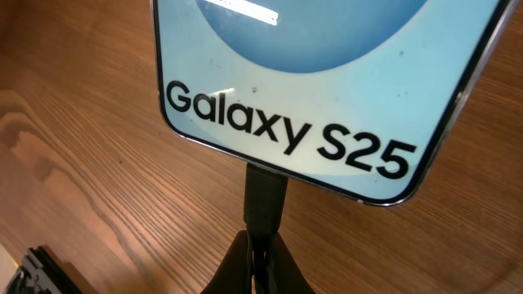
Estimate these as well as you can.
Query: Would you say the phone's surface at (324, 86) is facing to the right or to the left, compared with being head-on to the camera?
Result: Left.
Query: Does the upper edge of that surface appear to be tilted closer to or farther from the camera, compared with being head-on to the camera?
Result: Closer.
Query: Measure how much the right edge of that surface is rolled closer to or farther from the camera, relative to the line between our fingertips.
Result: 23 deg closer.
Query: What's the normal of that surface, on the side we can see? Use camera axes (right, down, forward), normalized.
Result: [-0.39, 0.36, -0.85]
